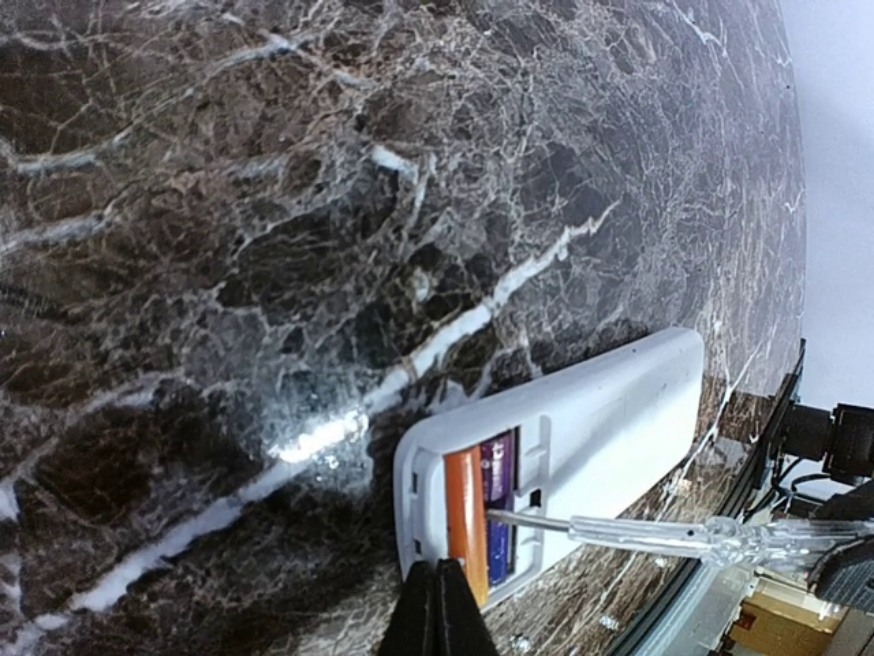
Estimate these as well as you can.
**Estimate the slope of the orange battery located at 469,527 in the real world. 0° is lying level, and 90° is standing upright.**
6 degrees.

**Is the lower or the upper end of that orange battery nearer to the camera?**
Upper.

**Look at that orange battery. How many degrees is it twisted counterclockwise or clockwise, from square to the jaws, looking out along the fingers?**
8 degrees CCW.

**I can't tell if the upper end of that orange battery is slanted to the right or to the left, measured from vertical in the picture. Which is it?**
Left.

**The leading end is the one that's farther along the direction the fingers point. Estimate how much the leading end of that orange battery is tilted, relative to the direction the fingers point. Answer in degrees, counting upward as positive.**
75

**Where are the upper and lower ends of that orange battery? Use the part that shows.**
457,448 and 480,606

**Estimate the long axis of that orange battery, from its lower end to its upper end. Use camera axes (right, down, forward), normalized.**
x=-0.15, y=-0.98, z=-0.15

